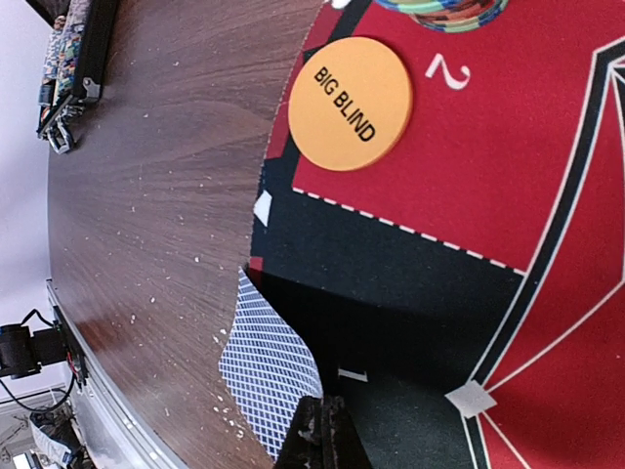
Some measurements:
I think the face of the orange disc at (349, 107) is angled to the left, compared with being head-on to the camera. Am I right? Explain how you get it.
Normal (right, down, forward): (-0.57, 0.10, -0.81)
Result: yes

